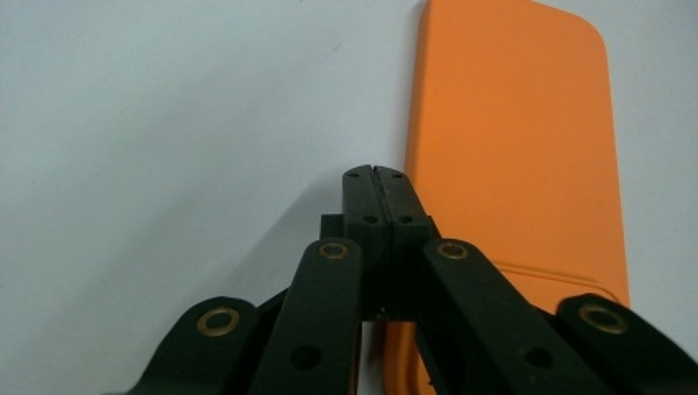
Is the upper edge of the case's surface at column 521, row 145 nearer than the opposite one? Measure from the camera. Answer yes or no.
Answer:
No
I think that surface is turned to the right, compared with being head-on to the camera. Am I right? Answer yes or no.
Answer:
Yes
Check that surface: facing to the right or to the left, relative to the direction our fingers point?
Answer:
To the right
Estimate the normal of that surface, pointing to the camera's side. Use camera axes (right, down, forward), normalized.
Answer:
[0.19, -0.27, -0.94]
